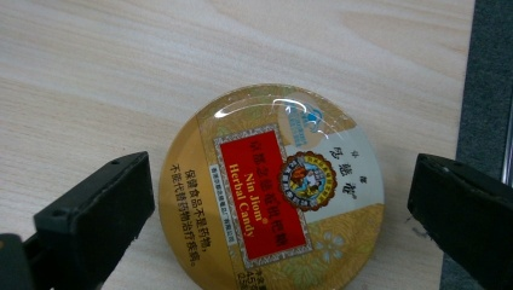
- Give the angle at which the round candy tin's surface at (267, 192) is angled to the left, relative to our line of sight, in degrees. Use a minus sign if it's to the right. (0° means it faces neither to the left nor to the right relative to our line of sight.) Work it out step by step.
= Normal (right, down, forward): x=0.02, y=-0.16, z=-0.99
Result: -3
